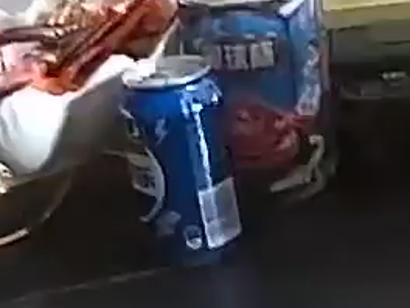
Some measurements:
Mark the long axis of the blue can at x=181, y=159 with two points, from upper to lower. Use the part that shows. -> x=161, y=57 and x=203, y=261
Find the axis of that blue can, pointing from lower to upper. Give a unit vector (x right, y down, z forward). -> (-0.19, -0.94, -0.30)
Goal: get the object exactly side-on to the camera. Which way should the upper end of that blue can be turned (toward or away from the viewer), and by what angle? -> Turn it 17 degrees away from the viewer.
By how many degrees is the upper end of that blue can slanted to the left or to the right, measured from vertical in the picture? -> 12 degrees to the left.
